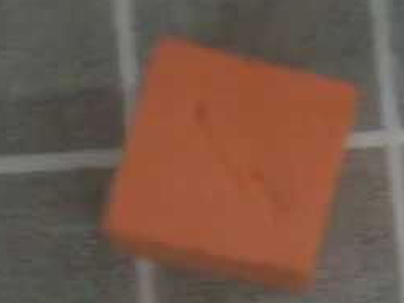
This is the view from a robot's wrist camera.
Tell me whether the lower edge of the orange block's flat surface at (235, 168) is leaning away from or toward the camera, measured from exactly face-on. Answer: toward the camera
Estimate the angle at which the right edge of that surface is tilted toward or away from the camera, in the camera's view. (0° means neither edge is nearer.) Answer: 0°
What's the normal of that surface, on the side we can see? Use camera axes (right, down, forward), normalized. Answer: [-0.02, -0.23, -0.97]
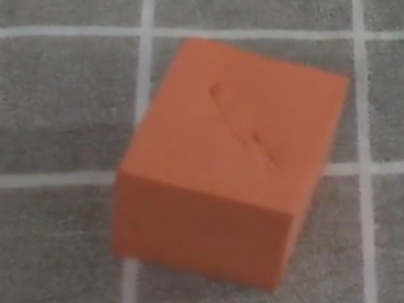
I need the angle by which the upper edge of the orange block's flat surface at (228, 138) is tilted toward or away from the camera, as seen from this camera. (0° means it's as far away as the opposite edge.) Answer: 32° away from the camera
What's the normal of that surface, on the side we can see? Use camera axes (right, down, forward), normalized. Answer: [0.06, -0.53, -0.85]
